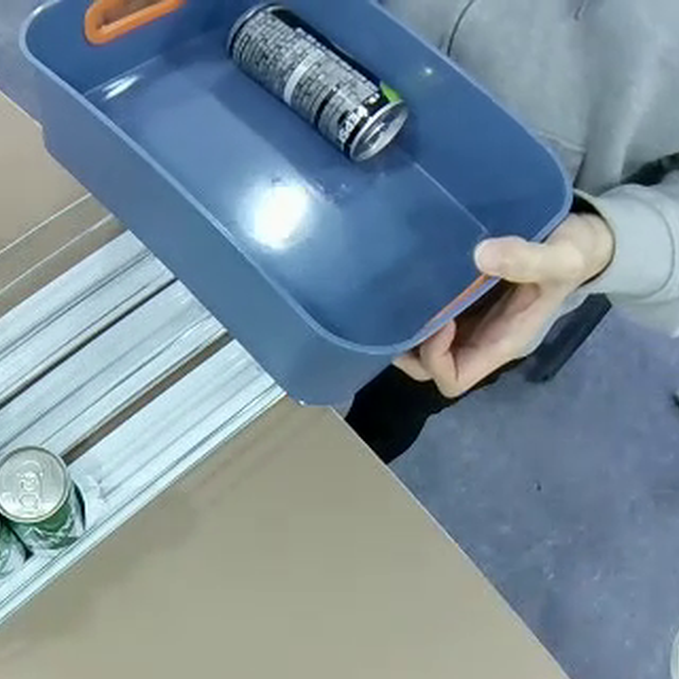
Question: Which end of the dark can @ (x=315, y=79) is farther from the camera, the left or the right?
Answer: Left

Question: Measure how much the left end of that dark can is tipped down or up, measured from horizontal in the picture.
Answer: 36 degrees up

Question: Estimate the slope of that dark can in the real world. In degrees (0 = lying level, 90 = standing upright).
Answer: 2 degrees

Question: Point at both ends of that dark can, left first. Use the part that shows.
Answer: (x=234, y=24) and (x=393, y=138)

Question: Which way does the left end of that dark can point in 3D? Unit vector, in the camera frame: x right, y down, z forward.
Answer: x=-0.71, y=-0.68, z=0.19

